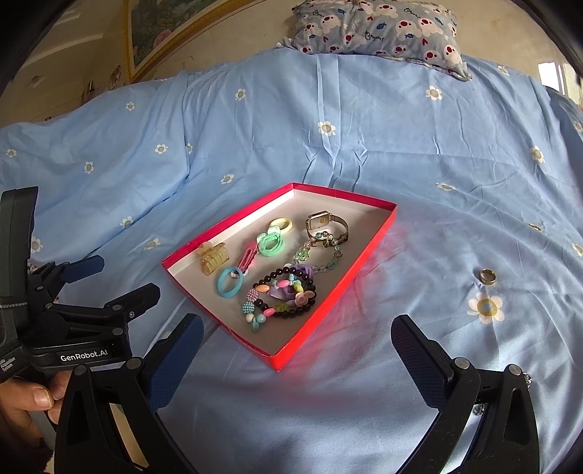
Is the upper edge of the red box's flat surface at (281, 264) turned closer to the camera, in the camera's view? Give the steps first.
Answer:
Normal (right, down, forward): (-0.14, -0.83, -0.54)
Result: No
